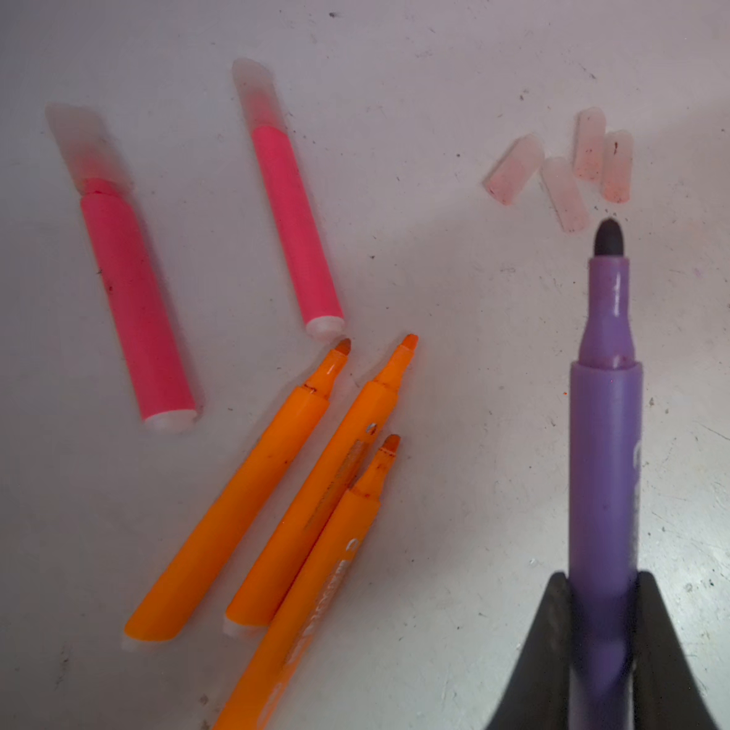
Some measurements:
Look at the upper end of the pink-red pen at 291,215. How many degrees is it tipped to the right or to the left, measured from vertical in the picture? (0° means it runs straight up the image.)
To the left by 16°
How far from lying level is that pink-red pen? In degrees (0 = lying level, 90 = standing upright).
2°
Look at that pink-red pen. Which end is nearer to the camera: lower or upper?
The lower end
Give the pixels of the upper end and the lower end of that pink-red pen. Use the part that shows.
245,58 and 329,340
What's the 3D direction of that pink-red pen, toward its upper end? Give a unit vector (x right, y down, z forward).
x=-0.26, y=-0.91, z=0.32
